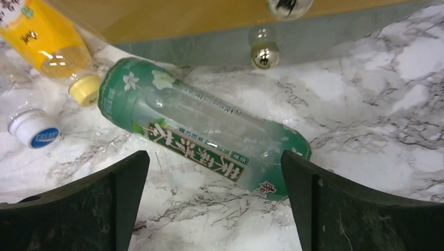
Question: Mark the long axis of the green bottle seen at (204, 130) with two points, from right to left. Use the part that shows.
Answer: (299, 178) and (104, 78)

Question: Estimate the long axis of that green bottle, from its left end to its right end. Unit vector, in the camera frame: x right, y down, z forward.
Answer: [0.89, 0.45, -0.09]

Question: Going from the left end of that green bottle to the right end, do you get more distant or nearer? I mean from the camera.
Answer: nearer

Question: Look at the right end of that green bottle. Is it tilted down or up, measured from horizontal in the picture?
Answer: down

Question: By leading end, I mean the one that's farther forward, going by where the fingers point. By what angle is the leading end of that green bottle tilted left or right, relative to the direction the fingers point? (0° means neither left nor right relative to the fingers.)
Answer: left by 65 degrees

